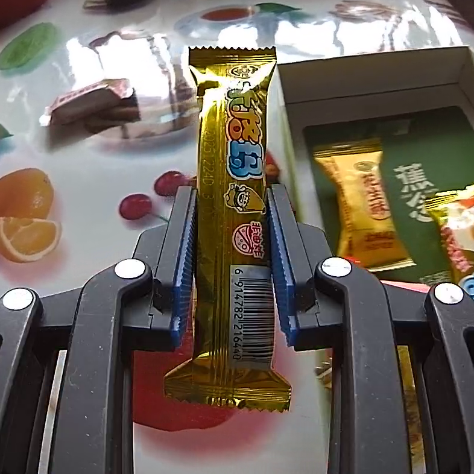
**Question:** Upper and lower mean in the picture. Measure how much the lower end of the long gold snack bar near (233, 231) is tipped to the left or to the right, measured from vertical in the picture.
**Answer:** left by 1 deg

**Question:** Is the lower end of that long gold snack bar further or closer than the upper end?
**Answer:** closer

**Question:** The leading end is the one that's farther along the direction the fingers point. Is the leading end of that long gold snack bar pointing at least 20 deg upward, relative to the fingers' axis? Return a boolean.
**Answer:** true

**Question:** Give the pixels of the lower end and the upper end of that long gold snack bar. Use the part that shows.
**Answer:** (228, 411) and (237, 48)

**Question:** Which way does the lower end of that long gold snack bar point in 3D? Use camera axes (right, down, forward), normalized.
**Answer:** (-0.02, 0.98, -0.21)

